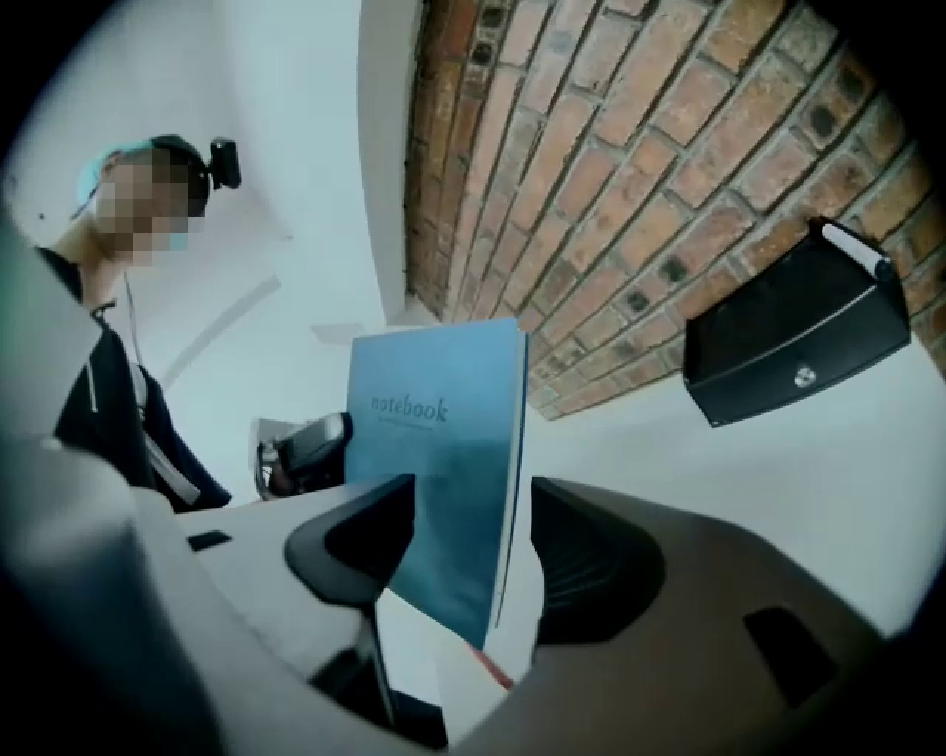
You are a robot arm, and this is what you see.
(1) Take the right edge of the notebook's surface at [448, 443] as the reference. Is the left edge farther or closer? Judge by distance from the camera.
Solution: Farther
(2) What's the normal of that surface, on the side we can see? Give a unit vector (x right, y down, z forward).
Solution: [-0.47, -0.09, -0.88]
